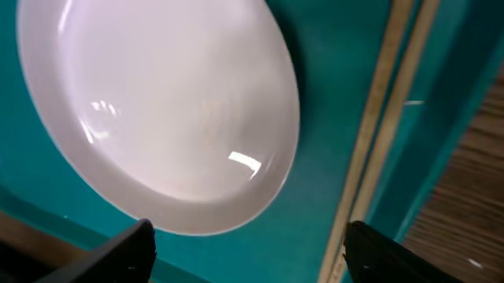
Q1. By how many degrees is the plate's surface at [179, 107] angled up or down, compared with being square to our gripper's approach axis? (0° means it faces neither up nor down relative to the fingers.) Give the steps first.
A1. Normal (right, down, forward): x=-0.32, y=0.39, z=-0.87
Fingers: x=0.00, y=-0.42, z=0.91
Result: 0°.

